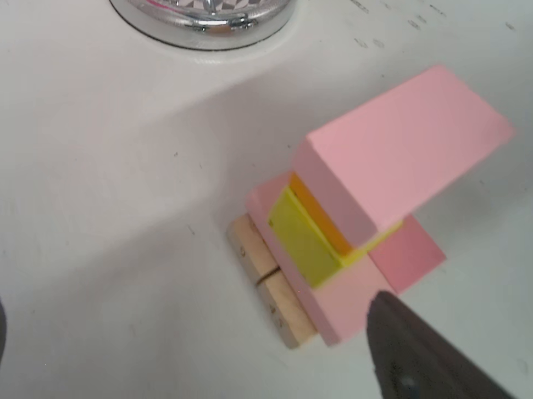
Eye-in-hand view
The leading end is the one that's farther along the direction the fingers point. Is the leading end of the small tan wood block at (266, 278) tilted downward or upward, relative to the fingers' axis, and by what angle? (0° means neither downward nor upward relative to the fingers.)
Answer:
28° upward
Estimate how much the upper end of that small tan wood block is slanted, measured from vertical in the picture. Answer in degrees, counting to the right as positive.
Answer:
-30
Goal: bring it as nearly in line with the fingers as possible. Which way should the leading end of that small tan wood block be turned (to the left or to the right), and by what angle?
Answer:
turn it 29° to the right
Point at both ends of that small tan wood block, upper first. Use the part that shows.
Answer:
(233, 220) and (303, 343)
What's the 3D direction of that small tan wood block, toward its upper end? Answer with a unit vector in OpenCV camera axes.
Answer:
x=-0.54, y=-0.81, z=0.22
